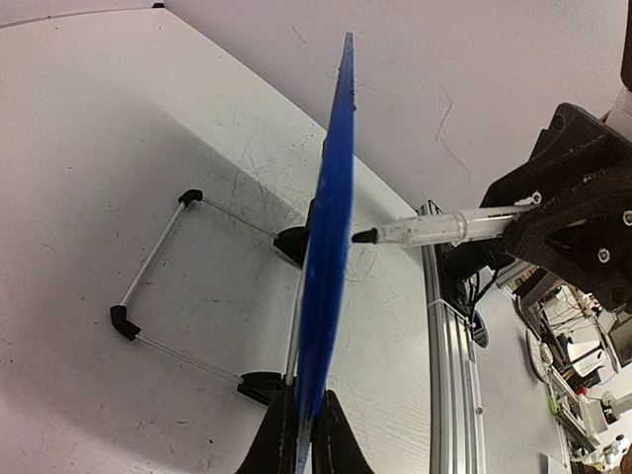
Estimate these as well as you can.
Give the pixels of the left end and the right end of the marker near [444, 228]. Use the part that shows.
[351, 240] and [536, 215]
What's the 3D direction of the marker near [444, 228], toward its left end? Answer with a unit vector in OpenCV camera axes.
(-0.96, 0.11, -0.24)
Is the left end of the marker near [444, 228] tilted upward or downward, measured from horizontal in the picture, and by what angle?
8 degrees down.
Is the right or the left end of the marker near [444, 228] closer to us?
Left.
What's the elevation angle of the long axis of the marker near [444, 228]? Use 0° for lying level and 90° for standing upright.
32 degrees.
